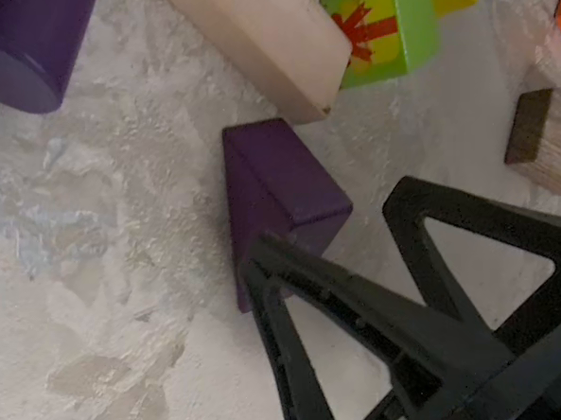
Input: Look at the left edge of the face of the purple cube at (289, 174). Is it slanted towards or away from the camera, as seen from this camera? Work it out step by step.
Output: Normal (right, down, forward): (0.51, -0.58, -0.64)
Result: Towards the camera
